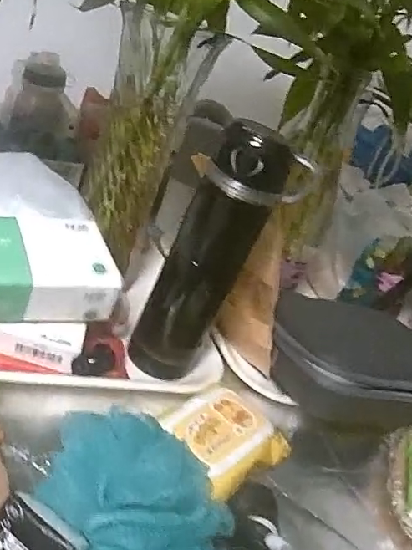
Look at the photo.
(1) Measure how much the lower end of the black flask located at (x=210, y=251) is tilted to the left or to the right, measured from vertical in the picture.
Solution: To the left by 26°
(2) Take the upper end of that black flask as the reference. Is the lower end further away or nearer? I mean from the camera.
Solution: Further away
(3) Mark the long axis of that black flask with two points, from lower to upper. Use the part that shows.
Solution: (x=148, y=375) and (x=269, y=128)
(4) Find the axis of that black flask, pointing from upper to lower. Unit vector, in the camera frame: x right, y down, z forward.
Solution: x=-0.41, y=0.80, z=0.43
